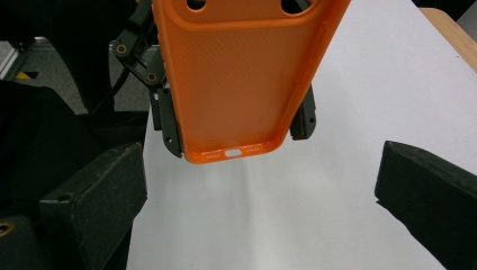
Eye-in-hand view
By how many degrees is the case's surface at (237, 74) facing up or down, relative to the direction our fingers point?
down by 39°
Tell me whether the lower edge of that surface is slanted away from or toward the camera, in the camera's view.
away from the camera
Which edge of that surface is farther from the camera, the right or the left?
the right edge
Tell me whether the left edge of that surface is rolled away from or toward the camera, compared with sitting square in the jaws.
toward the camera
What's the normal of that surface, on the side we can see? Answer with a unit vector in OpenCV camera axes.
(0.22, 0.82, -0.53)
